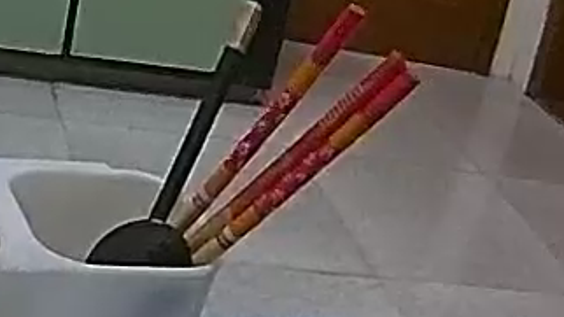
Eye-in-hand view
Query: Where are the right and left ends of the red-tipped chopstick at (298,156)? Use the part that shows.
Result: (400,55) and (192,254)
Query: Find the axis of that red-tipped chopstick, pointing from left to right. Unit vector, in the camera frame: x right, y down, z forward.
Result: (0.68, -0.62, -0.39)
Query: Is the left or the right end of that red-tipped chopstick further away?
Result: The left end.
